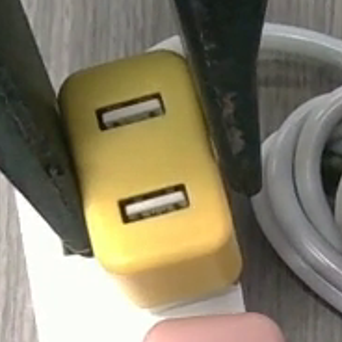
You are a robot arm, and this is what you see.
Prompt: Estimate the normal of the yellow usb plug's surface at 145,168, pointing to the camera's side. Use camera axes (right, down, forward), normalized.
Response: [-0.10, -0.31, -0.95]

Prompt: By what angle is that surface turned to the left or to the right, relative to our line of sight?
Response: 8 degrees left

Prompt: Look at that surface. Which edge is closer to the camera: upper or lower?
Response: lower

